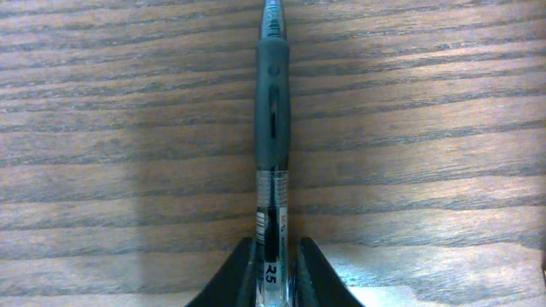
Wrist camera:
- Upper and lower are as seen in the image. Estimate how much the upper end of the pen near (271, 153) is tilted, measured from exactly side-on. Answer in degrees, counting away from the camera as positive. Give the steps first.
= Ends: upper (270, 0); lower (273, 306)
Axis, lower to upper (right, down, forward): (-0.01, -1.00, 0.03)
Result: 2
